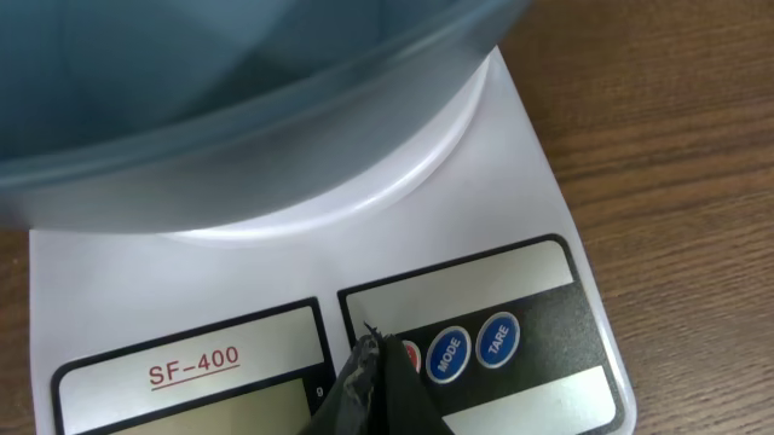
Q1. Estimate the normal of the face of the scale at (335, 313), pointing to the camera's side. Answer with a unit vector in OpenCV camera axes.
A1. x=0.07, y=-0.23, z=-0.97

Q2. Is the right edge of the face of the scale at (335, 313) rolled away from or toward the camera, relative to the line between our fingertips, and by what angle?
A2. away by 4°

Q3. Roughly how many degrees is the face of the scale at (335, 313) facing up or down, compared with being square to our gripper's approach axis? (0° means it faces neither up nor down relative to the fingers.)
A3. up by 40°

